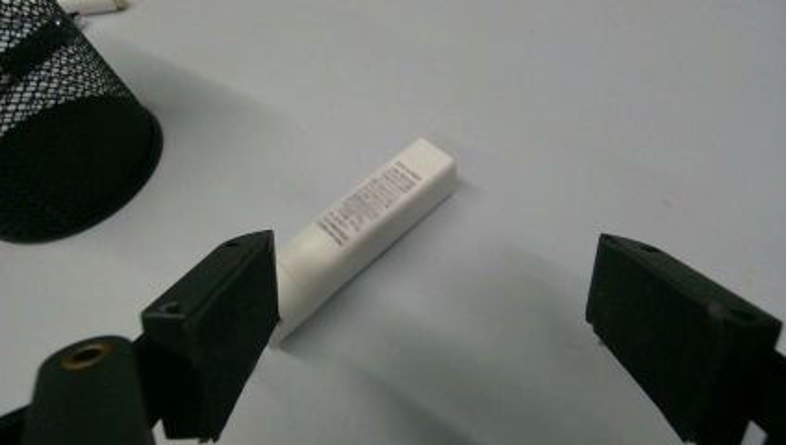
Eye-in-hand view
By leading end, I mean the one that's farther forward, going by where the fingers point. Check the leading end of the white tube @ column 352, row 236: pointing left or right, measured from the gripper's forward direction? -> right
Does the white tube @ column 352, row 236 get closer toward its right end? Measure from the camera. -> no
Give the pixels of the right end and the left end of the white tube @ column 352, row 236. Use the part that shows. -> column 444, row 150 and column 254, row 328
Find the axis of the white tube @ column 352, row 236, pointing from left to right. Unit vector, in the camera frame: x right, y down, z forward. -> x=0.68, y=-0.65, z=0.33
